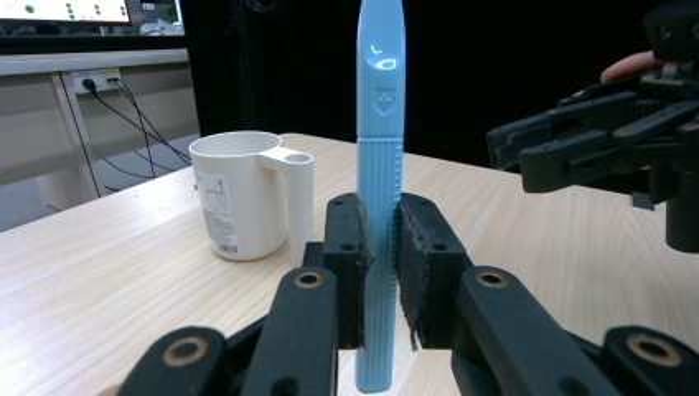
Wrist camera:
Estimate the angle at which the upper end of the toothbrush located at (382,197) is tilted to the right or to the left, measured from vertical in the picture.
0°
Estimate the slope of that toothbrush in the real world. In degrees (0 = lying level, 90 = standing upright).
82°
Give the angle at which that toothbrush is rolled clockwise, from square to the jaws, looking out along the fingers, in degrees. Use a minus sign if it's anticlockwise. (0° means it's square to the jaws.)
-1
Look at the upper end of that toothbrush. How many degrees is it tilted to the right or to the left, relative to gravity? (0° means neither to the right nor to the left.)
3° left
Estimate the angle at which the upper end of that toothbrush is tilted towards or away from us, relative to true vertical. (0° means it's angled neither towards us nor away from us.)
7° away
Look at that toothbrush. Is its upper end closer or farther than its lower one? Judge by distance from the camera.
closer
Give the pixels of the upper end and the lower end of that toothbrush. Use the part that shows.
(382,0) and (381,393)
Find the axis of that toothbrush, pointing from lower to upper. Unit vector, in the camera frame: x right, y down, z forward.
x=-0.02, y=-0.95, z=-0.30
